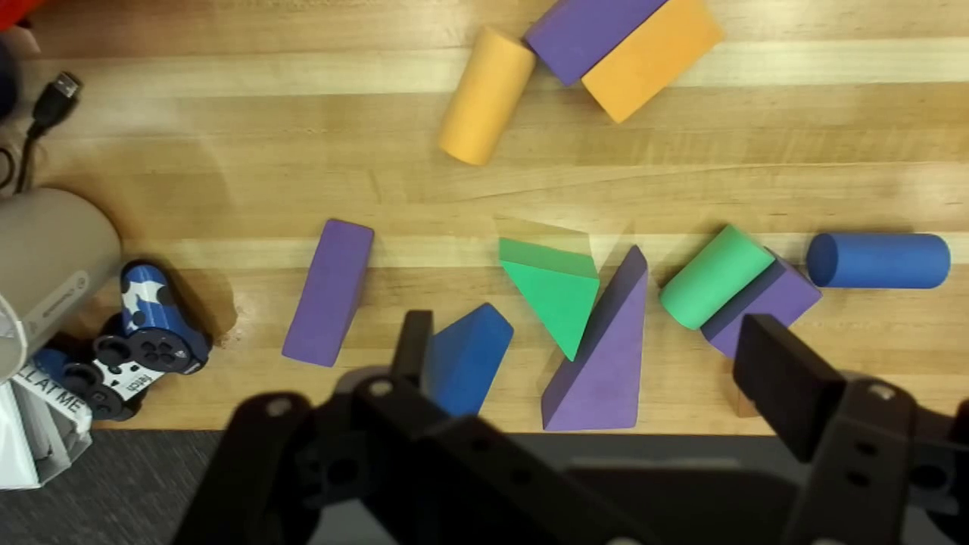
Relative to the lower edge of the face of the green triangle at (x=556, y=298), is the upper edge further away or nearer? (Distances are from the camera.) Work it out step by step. Normal (right, down, forward): x=-0.04, y=0.46, z=-0.89
Result: Nearer.
